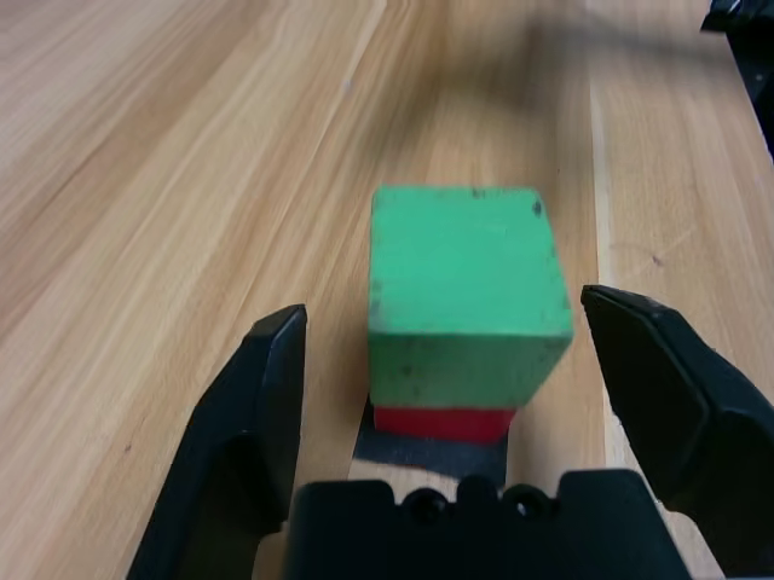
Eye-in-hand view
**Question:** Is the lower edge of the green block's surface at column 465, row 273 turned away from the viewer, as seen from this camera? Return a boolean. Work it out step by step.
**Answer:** Normal (right, down, forward): x=0.01, y=-0.56, z=-0.83
Result: False

